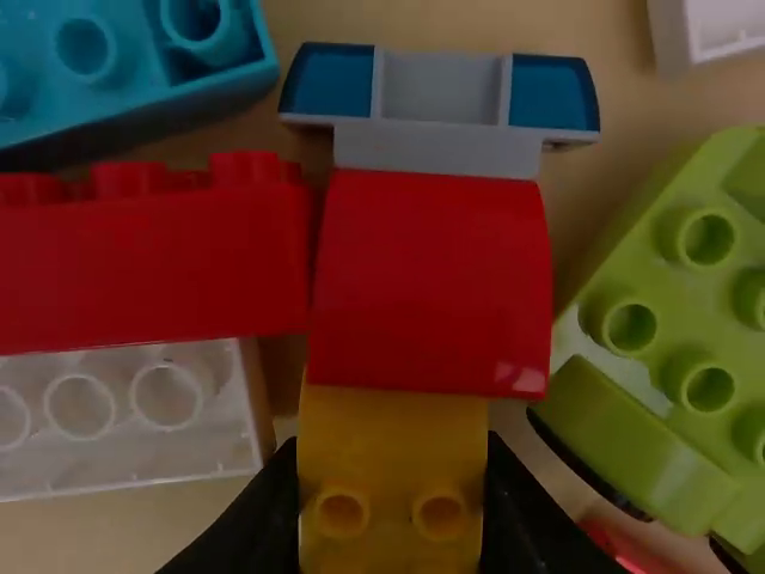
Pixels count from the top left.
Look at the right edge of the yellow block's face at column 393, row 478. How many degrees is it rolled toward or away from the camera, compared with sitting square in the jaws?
away by 1°

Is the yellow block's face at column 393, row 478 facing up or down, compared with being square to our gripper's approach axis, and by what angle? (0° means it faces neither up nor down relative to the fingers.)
up by 23°

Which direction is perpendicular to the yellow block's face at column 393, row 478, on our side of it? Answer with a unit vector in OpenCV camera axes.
(-0.02, 0.05, -1.00)

